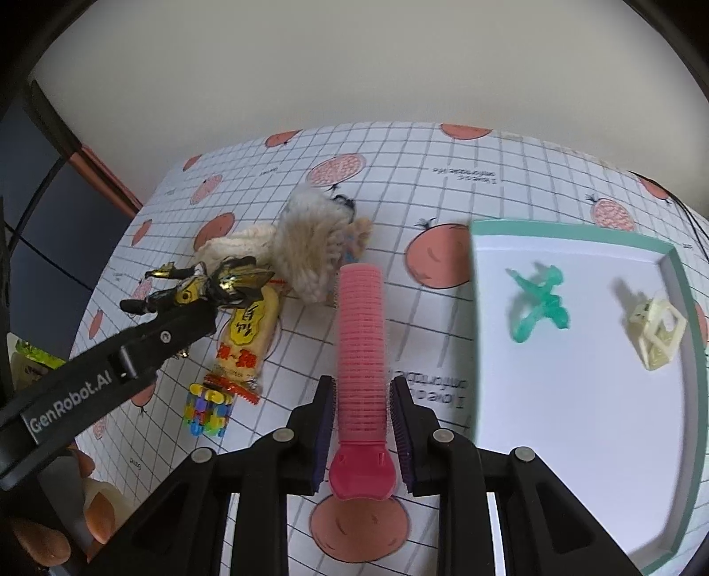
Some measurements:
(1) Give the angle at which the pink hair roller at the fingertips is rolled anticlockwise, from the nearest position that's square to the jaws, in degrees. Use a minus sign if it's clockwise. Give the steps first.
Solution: Ends: upper (361, 263); lower (362, 500)
Axis, lower to upper (right, down, forward): x=0.00, y=-0.90, z=0.44
Fingers: x=0.01, y=-0.17, z=0.99
Result: 0
